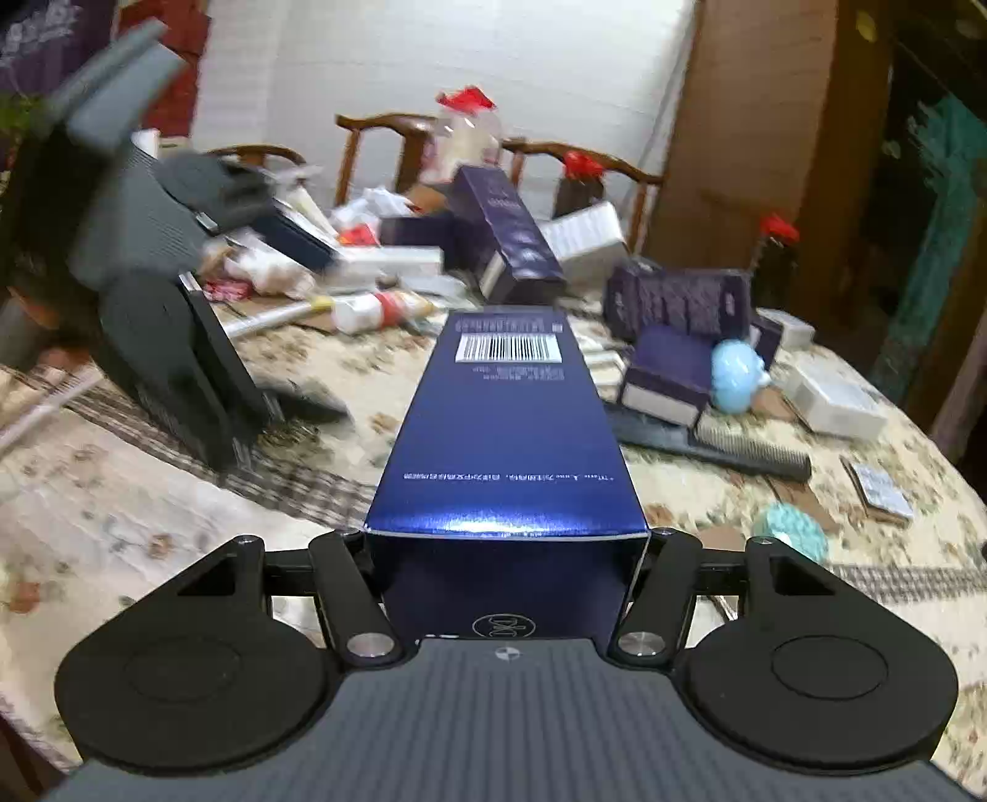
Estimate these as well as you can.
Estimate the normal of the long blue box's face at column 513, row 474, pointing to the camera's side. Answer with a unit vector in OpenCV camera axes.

[-0.07, -0.89, -0.46]

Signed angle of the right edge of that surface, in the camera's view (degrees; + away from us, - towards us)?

-5

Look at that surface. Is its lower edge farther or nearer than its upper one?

Nearer

